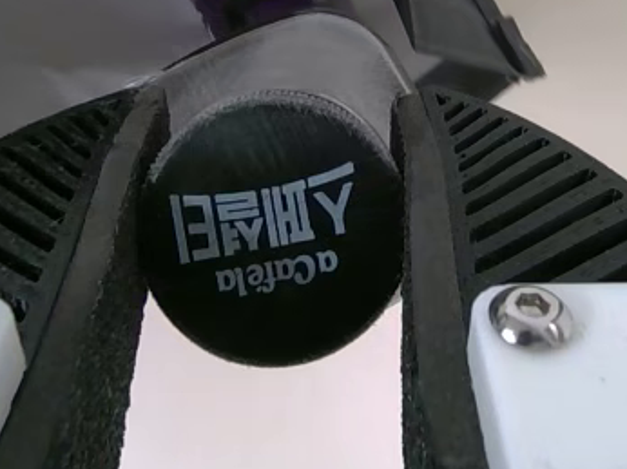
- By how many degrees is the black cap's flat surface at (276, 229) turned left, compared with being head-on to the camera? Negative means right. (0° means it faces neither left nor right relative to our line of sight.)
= 3
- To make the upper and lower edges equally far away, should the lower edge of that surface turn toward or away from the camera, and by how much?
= Turn it toward the camera by 14°
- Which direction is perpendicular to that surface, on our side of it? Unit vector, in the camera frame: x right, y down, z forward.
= (-0.01, 0.26, -0.97)
